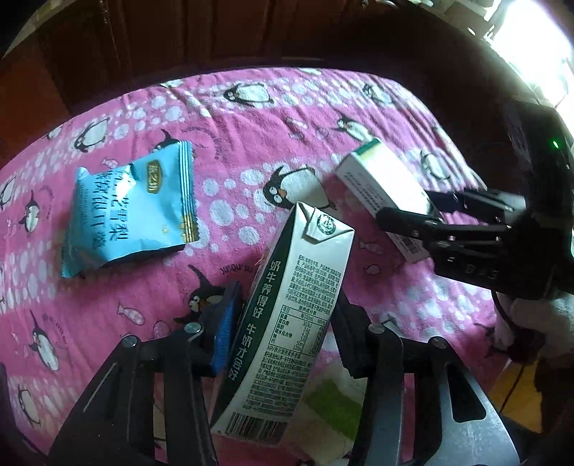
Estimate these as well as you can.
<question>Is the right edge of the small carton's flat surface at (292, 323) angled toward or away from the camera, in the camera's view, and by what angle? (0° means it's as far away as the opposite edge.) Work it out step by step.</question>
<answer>Normal (right, down, forward): (0.29, -0.33, -0.90)
Result: 18° away</answer>
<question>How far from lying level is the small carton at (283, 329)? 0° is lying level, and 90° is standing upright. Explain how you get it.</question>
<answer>Ends: lower (239, 443); upper (322, 209)
Axis, upper to lower (right, down, forward): (-0.32, 0.85, -0.42)
Up: (0.18, -0.33, -0.93)
Result: 3°</answer>
